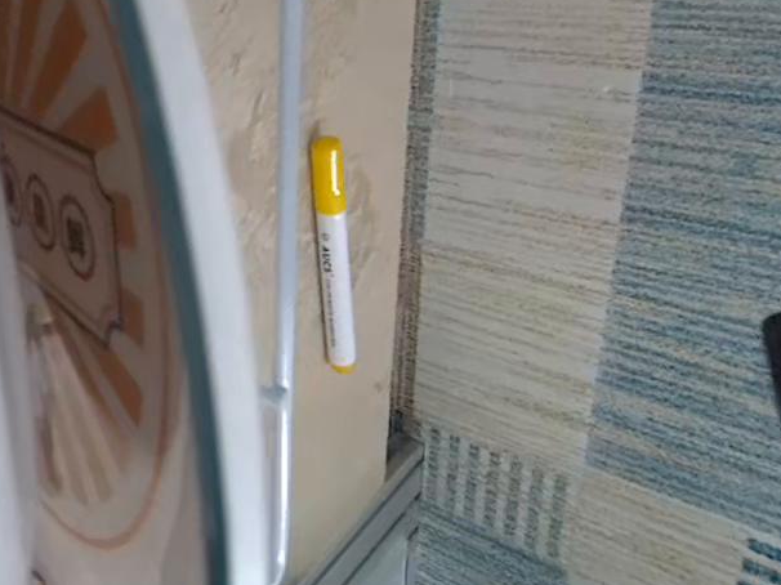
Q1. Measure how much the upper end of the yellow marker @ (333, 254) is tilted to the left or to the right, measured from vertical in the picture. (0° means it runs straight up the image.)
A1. To the left by 4°.

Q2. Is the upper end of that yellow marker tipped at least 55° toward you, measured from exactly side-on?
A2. No.

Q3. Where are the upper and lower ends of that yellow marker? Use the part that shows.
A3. (324, 137) and (341, 373)

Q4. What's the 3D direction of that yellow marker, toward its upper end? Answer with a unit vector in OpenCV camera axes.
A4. (-0.02, -0.79, -0.61)

